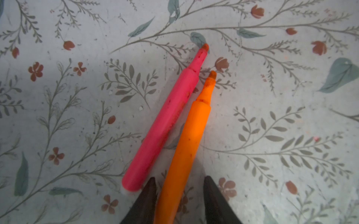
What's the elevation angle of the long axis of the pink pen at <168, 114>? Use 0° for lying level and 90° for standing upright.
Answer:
1°
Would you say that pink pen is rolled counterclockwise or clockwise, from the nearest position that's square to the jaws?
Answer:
clockwise
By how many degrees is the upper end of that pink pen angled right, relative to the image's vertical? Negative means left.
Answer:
29
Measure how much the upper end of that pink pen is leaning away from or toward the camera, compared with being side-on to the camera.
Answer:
away by 1°
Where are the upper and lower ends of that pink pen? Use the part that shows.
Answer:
<207, 44> and <127, 190>
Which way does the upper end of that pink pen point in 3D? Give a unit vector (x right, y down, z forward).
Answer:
(0.50, -0.86, 0.07)
